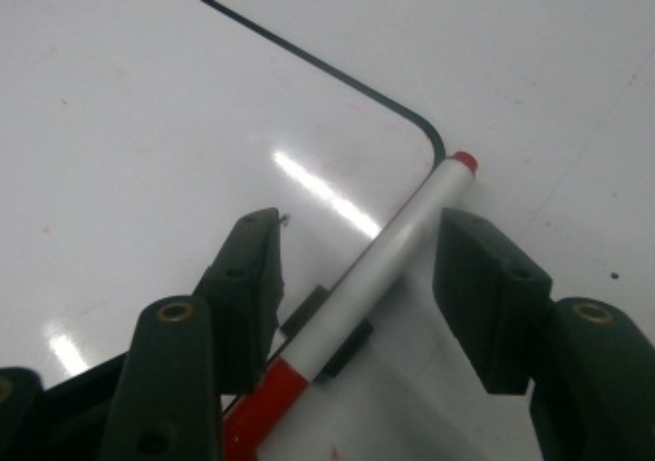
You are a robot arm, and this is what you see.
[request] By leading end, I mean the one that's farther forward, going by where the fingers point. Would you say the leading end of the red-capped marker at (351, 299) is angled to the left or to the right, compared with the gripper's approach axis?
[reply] To the right.
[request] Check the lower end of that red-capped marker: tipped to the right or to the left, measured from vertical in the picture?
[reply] To the left.
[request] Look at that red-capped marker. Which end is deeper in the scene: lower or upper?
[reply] The upper end.
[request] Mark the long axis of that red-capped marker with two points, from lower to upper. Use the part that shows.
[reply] (224, 458) and (468, 152)
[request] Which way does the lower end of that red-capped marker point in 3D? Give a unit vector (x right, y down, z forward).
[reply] (-0.62, 0.70, -0.34)
